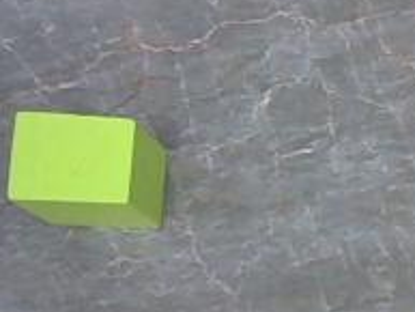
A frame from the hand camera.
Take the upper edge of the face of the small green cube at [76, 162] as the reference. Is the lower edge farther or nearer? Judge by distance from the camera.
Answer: Nearer.
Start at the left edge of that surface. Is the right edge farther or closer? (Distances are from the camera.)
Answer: Closer.
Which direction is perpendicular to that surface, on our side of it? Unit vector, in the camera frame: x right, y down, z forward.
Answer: (-0.27, -0.28, -0.92)
